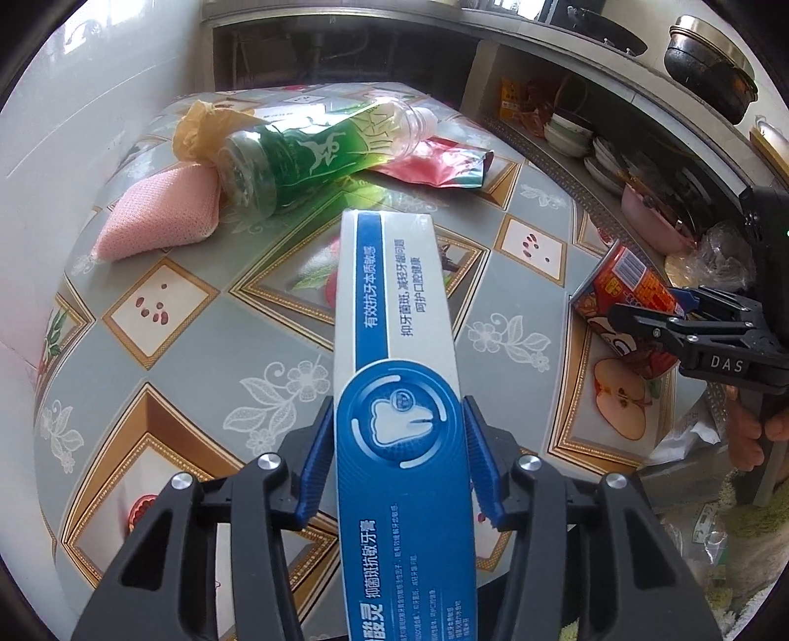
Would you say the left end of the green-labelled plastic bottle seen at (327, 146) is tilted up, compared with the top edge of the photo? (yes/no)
no
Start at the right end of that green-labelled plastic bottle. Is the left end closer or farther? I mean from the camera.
closer
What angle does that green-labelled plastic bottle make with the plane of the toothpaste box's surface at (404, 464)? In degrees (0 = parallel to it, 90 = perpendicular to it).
3°
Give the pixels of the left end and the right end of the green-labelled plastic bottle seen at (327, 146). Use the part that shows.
(225, 191) and (435, 117)
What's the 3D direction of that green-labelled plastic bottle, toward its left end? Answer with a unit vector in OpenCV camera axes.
x=-0.65, y=0.58, z=-0.49
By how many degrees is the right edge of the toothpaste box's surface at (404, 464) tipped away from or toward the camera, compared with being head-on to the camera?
6° away
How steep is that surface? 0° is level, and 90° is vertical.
5°
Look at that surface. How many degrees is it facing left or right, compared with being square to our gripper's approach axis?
5° right
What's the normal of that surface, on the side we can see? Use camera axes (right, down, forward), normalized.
x=0.08, y=-0.53, z=-0.84
